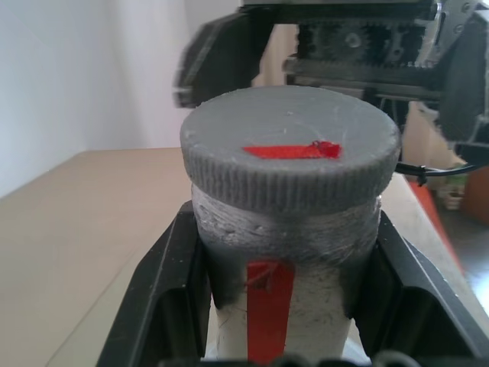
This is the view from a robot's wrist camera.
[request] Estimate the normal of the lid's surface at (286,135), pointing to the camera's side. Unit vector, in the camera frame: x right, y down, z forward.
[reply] [-0.01, -0.79, -0.61]
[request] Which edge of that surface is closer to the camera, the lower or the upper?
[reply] lower
